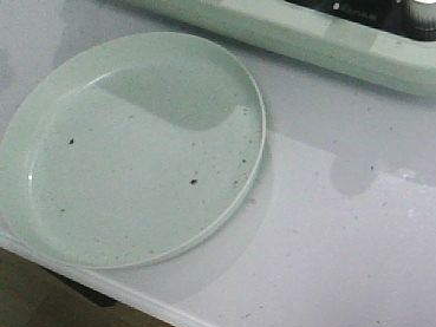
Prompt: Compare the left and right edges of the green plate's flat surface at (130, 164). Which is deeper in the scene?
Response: The left edge.

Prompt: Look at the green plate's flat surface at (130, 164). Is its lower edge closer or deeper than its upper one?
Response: Closer.

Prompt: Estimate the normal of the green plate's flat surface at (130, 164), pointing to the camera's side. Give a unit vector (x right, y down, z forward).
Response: [-0.35, -0.52, -0.78]

